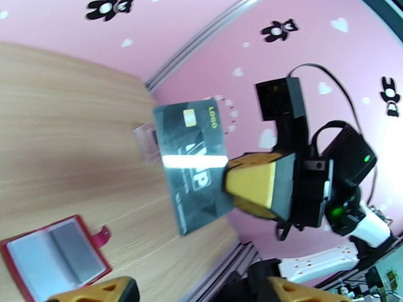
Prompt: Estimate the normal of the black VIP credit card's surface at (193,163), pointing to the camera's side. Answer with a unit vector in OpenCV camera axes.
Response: (0.58, -0.03, -0.82)

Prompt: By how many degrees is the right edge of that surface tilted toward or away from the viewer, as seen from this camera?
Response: 34° away from the viewer

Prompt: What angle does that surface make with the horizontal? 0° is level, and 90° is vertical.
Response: 43°

